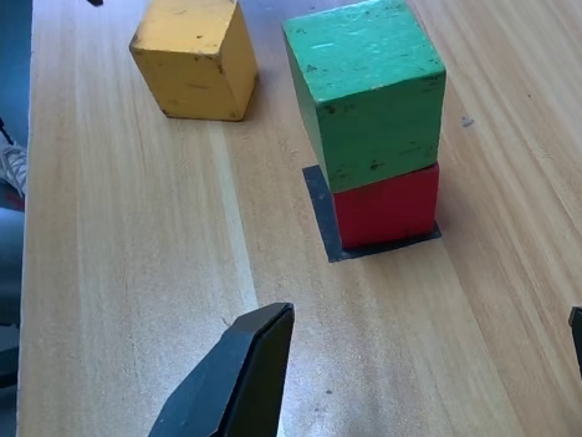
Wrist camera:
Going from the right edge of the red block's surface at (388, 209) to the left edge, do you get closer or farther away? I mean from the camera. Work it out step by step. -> Normal (right, down, forward): [0.12, 0.76, -0.65]
Result: closer
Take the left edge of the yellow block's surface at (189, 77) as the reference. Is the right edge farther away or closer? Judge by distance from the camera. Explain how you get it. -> Normal (right, down, forward): [-0.18, 0.78, -0.60]
Result: closer
